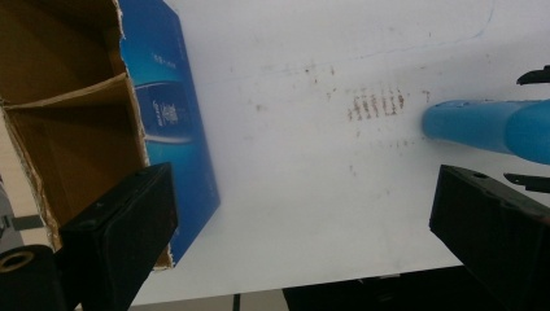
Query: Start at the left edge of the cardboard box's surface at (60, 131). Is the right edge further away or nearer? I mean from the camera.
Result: further away
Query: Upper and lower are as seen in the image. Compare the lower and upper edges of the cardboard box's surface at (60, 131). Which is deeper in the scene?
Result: upper
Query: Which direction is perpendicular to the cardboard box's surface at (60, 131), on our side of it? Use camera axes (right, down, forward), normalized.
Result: (0.98, -0.20, -0.06)
